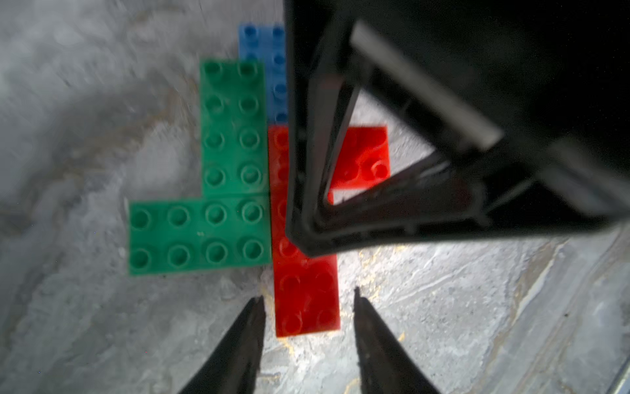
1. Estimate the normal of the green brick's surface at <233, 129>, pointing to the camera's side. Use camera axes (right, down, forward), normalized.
x=0.09, y=0.01, z=-1.00
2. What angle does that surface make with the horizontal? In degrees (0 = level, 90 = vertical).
4 deg.
